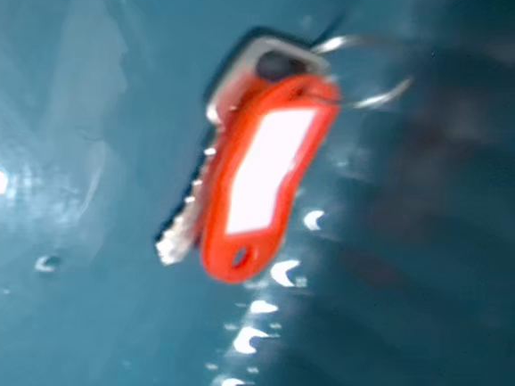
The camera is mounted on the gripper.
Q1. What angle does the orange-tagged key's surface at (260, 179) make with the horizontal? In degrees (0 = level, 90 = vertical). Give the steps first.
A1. Normal (right, down, forward): x=0.68, y=0.49, z=-0.54
Up: x=0.69, y=0.48, z=-0.54
Result: 1 deg

